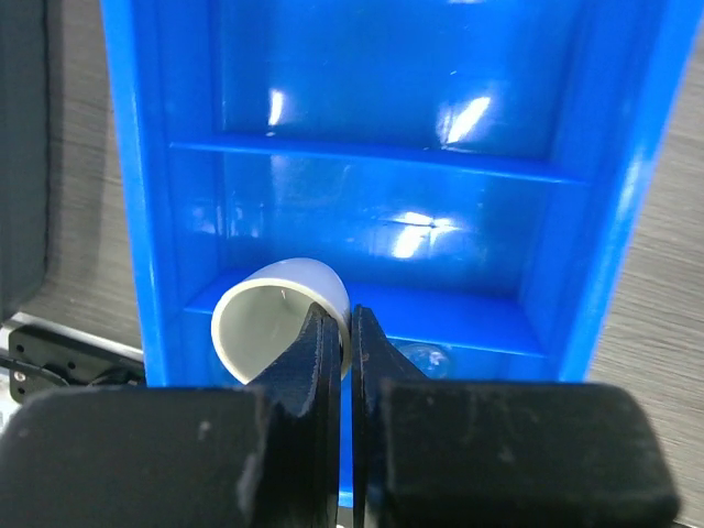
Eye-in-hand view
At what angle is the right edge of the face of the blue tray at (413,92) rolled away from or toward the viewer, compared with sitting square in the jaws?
8° toward the viewer
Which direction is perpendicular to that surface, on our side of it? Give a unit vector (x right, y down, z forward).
(-0.13, 0.34, -0.93)
